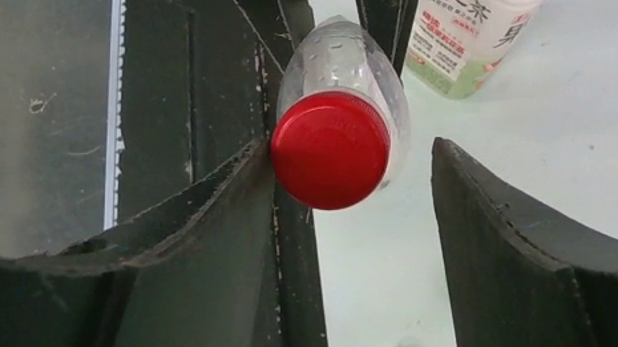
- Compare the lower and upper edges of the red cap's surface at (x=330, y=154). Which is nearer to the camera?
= upper
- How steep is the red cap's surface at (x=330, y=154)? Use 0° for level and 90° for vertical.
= 36 degrees
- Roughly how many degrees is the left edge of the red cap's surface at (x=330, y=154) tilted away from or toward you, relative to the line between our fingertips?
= away by 3 degrees
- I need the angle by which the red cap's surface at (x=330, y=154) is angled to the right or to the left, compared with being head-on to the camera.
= left by 7 degrees
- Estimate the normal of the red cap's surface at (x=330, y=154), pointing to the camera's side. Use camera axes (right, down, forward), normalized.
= [-0.15, 0.36, -0.92]
